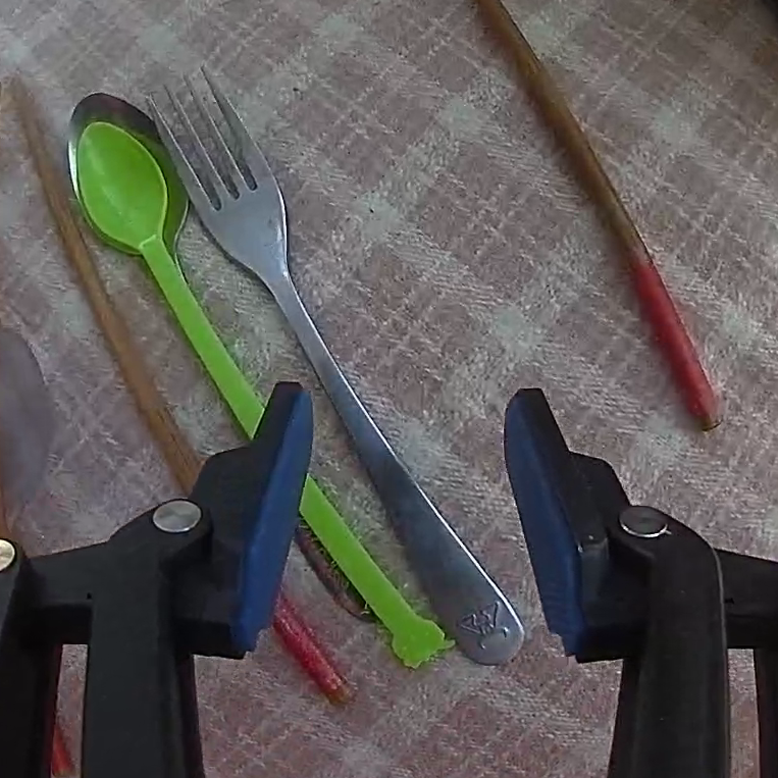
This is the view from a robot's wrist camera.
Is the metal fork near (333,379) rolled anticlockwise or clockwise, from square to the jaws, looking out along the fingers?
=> anticlockwise
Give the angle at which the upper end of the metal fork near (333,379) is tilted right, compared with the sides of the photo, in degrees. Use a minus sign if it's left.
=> -29
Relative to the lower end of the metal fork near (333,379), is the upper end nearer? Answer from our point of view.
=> no
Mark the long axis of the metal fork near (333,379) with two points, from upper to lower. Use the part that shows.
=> (182,82) and (505,662)
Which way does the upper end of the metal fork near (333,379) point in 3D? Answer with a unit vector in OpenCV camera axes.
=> (-0.50, -0.86, 0.08)
